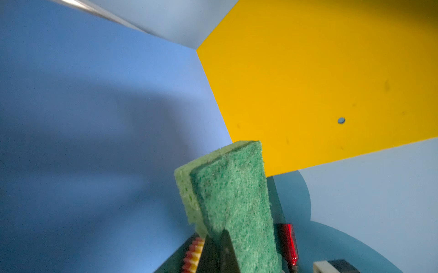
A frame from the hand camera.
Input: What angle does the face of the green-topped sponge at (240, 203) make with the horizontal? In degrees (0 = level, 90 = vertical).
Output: 14°
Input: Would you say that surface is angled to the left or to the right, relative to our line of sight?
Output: To the right
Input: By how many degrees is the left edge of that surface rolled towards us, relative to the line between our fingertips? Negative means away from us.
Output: 45
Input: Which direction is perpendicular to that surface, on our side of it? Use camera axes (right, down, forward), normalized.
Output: [0.73, -0.11, -0.67]
